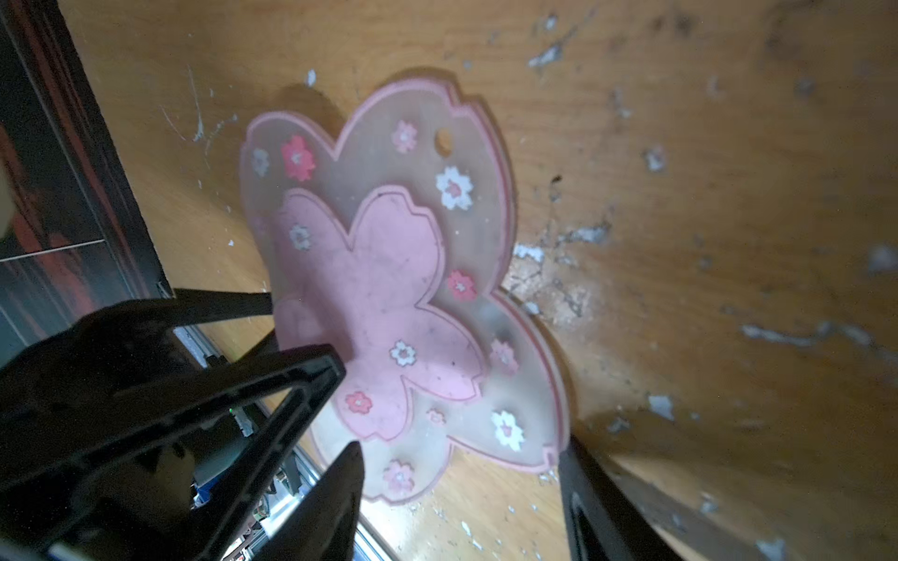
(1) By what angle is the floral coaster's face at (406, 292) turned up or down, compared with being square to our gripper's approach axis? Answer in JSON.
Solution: {"direction": "up", "degrees": 3}
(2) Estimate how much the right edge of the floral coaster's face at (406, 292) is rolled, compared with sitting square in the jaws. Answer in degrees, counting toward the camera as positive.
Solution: 34
